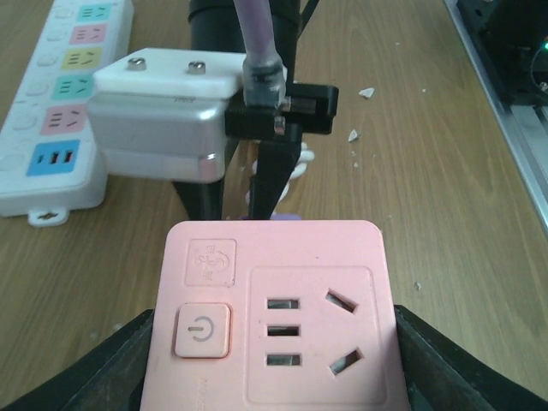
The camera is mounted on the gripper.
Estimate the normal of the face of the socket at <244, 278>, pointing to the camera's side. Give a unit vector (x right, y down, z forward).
x=-0.01, y=-0.47, z=-0.88
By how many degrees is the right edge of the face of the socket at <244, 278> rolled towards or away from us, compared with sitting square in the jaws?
0°
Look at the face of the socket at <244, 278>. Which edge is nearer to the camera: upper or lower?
The lower edge
